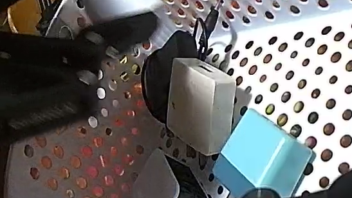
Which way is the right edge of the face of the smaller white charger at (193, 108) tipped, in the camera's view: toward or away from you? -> Toward me
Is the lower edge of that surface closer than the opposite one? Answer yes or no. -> No
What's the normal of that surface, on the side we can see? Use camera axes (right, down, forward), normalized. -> (-0.79, 0.08, -0.61)
